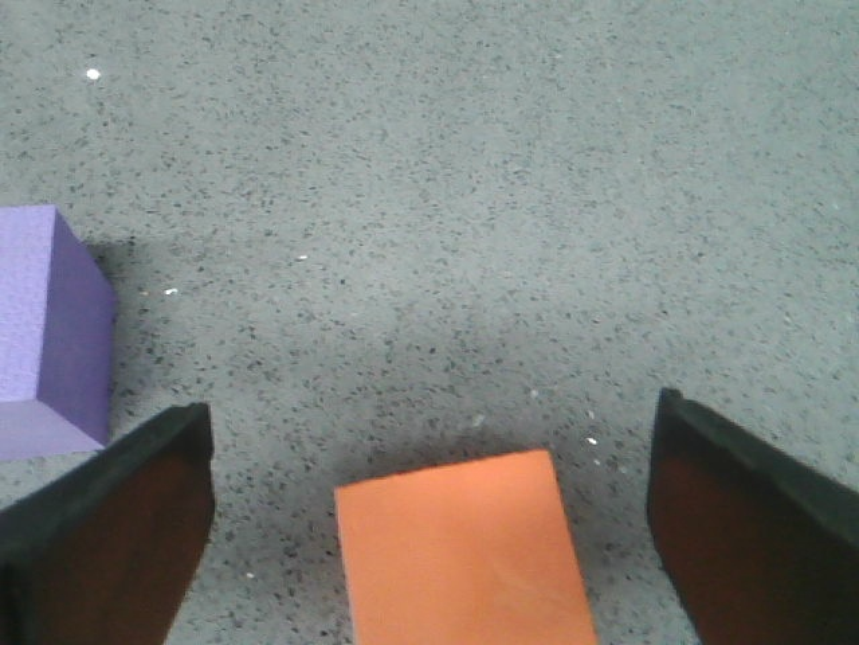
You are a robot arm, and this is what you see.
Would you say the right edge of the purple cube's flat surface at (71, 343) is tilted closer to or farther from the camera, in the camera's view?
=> farther
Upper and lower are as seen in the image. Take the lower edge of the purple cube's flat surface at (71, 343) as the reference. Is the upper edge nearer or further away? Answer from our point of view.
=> further away
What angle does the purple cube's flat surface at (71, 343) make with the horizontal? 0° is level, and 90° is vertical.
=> 90 degrees
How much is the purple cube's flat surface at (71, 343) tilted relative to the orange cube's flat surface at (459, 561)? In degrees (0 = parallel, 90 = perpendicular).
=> 89 degrees
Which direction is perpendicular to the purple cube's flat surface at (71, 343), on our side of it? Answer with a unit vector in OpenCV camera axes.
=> x=0.98, y=-0.09, z=0.16
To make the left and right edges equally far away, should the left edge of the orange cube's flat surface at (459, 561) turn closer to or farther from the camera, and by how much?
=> turn it farther from the camera by 10 degrees
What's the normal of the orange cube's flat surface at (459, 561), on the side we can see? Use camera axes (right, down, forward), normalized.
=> x=0.12, y=-0.39, z=-0.91
